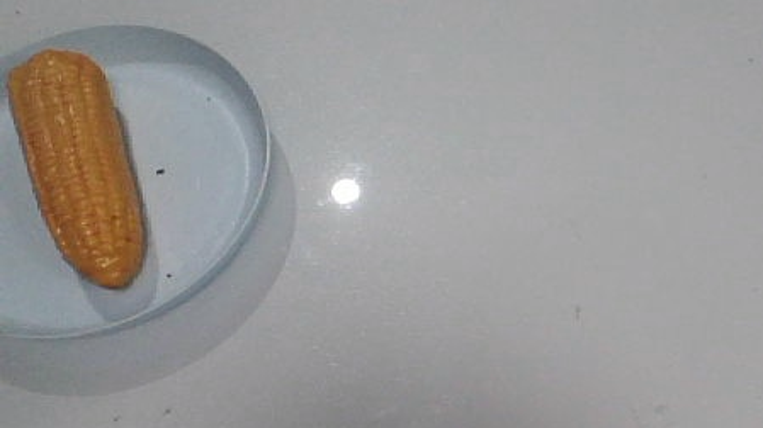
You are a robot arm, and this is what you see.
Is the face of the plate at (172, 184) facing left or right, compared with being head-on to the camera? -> left
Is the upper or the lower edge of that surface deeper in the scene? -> upper
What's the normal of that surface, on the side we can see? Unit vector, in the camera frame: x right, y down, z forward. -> (-0.16, -0.49, -0.86)
